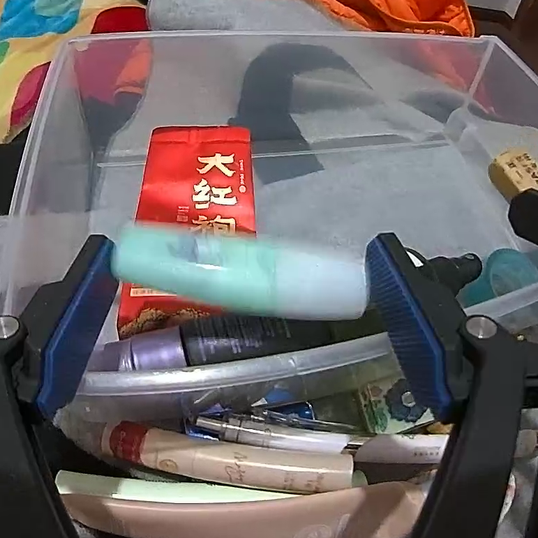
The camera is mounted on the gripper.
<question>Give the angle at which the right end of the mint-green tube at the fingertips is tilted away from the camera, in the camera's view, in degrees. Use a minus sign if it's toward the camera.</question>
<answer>4</answer>
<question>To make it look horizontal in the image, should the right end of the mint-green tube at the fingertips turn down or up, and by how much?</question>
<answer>Turn it 10° up</answer>
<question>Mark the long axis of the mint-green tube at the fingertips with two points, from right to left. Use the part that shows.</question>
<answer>(370,293) and (114,247)</answer>
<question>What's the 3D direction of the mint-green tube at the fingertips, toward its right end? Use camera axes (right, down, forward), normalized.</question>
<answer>(0.98, 0.17, 0.12)</answer>
